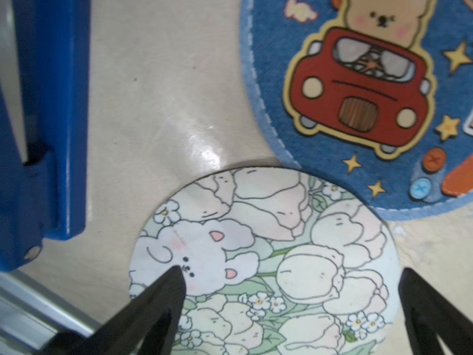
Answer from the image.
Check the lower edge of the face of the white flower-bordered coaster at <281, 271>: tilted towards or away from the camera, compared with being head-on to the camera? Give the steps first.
Normal (right, down, forward): (-0.23, 0.38, -0.90)
Result: away
